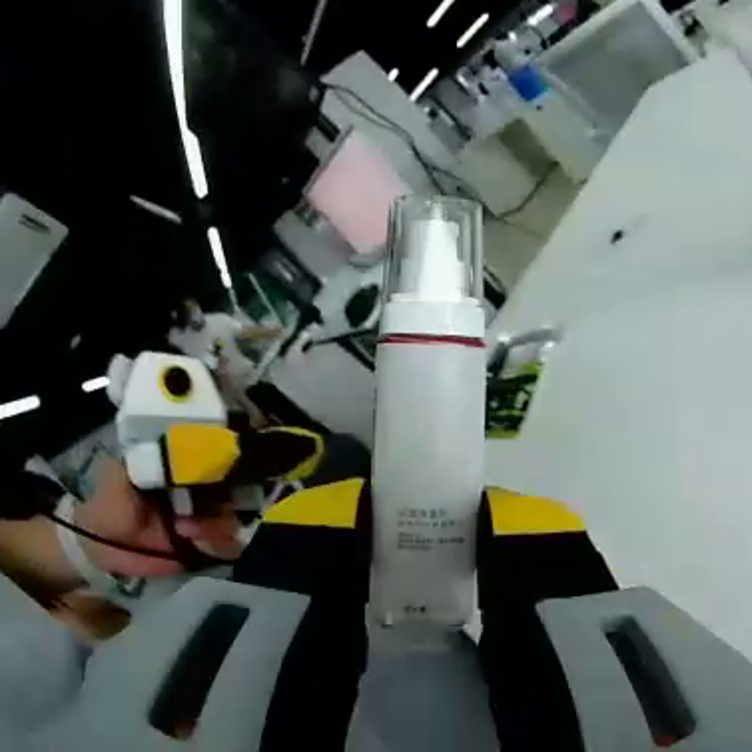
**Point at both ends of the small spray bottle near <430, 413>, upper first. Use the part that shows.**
<439, 197> and <418, 625>

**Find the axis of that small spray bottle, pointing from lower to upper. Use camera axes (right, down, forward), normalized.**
[0.07, -1.00, 0.07]

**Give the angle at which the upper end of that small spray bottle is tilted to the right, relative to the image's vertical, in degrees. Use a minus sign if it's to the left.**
3

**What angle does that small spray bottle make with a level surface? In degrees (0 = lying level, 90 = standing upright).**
35 degrees

